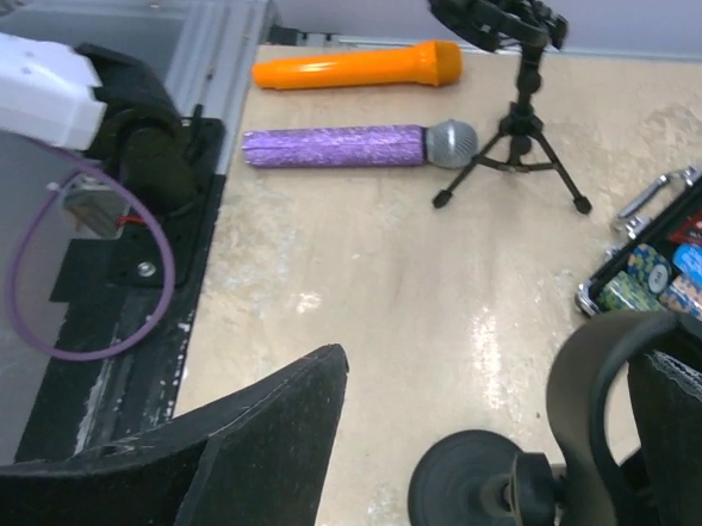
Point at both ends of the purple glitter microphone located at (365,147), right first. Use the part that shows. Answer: (477,144) and (242,150)
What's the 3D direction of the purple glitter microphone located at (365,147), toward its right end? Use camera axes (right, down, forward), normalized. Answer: x=0.97, y=-0.03, z=-0.23
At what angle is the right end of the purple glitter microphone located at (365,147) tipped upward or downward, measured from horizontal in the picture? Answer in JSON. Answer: {"direction": "up", "degrees": 1}
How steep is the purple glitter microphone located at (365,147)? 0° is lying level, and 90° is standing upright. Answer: 4°
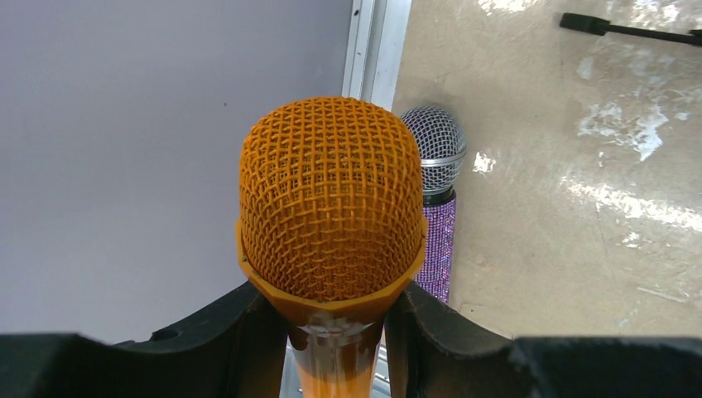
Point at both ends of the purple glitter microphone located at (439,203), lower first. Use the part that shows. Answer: (437,302) and (441,105)
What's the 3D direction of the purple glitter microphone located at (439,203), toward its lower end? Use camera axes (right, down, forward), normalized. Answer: x=0.10, y=0.88, z=0.47
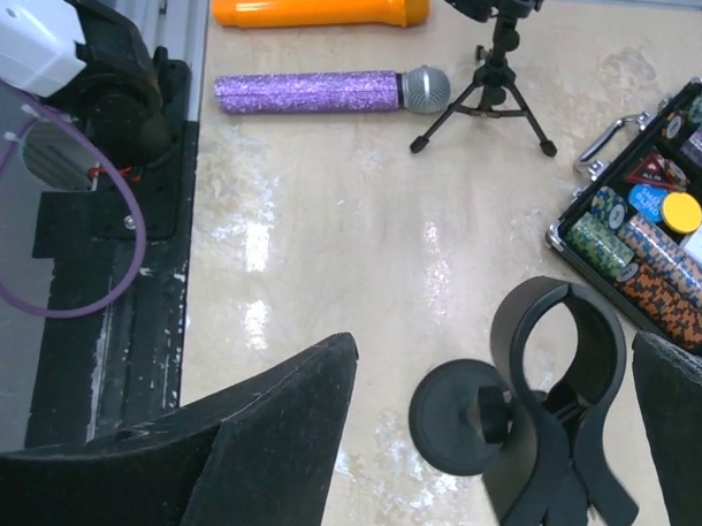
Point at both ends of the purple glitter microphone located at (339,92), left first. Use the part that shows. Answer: (215,94) and (449,91)
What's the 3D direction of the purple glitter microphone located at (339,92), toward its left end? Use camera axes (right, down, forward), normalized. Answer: x=-0.99, y=0.07, z=0.13
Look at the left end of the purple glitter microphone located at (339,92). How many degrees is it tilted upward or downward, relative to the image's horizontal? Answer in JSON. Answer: {"direction": "down", "degrees": 1}
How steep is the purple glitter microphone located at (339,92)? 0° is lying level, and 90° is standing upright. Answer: 3°
